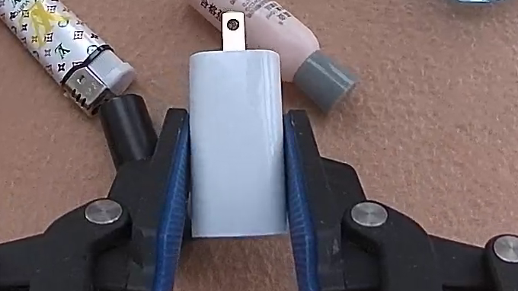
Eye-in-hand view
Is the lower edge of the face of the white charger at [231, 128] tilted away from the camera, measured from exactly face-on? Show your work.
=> Normal (right, down, forward): (0.02, -0.18, -0.98)
Result: No.
